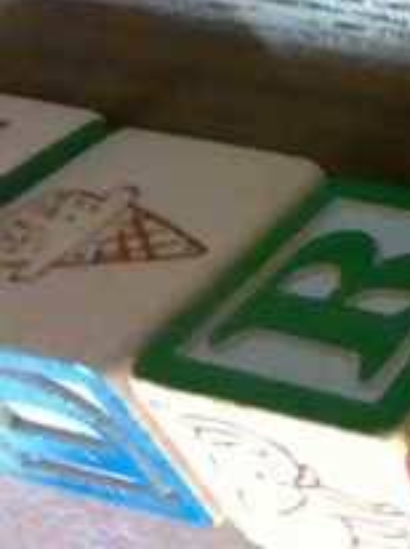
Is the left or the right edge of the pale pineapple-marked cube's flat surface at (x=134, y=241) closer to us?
the right edge
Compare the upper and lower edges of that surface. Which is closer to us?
the lower edge
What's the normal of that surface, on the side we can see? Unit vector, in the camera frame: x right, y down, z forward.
[-0.40, -0.62, -0.67]
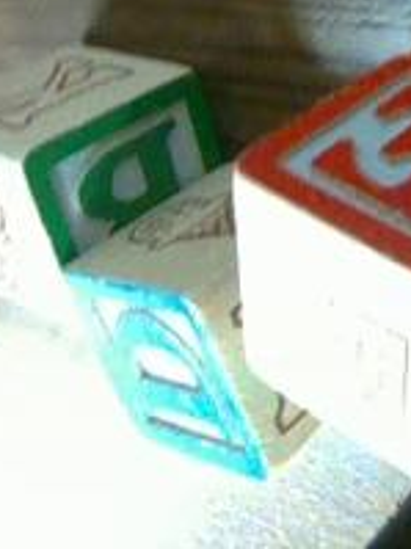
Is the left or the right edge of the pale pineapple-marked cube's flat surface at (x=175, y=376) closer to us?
the right edge
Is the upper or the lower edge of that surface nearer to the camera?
the upper edge
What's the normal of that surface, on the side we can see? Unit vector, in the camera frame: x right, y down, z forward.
[-0.71, 0.54, -0.46]
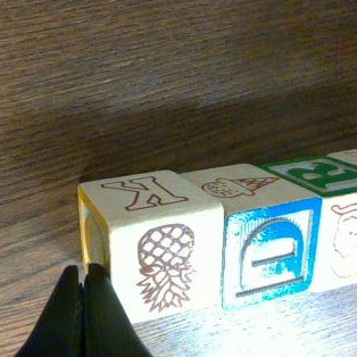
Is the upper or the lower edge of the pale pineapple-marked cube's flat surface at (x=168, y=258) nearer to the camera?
the upper edge
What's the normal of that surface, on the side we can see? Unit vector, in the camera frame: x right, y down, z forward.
[0.42, 0.32, -0.85]
